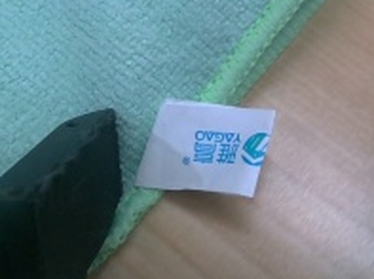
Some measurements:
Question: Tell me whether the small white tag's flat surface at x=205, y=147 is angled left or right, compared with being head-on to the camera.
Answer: Left.

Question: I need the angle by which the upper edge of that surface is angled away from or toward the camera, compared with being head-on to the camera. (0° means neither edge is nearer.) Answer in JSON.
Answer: {"direction": "away", "degrees": 5}

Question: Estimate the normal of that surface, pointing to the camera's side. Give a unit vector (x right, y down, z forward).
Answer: (-0.29, -0.10, -0.95)

